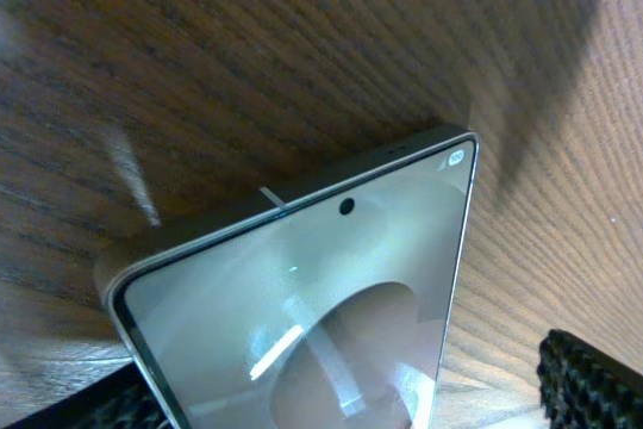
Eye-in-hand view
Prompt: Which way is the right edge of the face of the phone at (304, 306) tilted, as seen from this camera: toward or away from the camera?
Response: away from the camera

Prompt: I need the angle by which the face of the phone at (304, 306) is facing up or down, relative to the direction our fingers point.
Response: 7 deg down

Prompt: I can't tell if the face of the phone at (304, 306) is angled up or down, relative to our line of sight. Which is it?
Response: down

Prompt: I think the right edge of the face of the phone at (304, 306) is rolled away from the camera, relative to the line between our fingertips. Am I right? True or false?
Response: true

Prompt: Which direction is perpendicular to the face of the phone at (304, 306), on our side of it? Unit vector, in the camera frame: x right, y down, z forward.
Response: [0.48, 0.45, -0.75]

